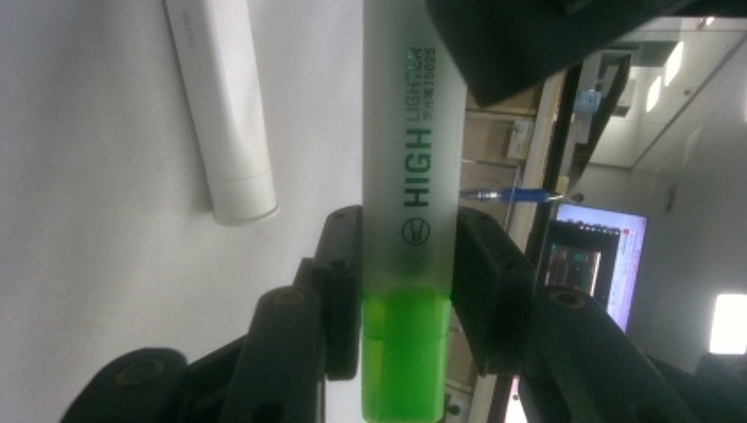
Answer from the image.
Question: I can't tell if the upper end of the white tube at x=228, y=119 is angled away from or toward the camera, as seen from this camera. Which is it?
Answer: Toward

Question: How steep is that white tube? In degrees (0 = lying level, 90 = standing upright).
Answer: 3°

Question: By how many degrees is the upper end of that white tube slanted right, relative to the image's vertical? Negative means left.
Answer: -10

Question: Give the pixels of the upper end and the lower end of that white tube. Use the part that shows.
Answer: x=208, y=0 and x=246, y=222

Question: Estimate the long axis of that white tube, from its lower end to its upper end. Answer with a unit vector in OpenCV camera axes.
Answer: [-0.03, -0.92, -0.38]

